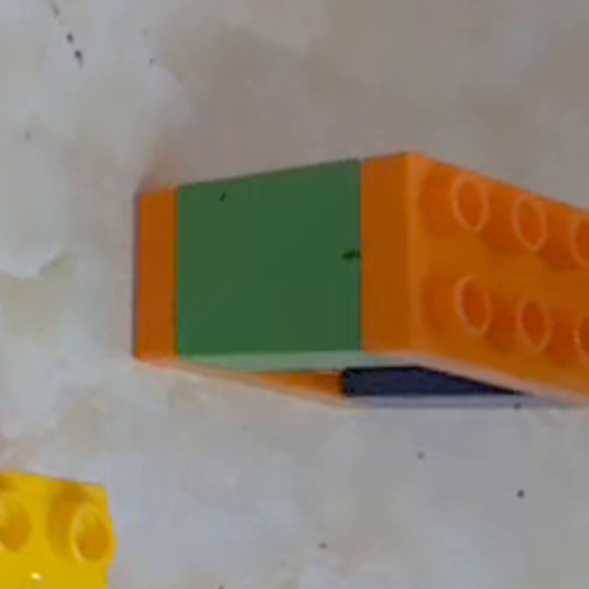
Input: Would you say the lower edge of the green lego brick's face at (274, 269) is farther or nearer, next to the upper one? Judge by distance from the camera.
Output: Nearer
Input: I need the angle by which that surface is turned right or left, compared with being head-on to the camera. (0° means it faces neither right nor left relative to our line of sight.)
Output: Left by 39 deg
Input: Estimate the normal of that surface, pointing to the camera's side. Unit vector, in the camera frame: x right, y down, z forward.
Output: [-0.62, -0.16, -0.77]
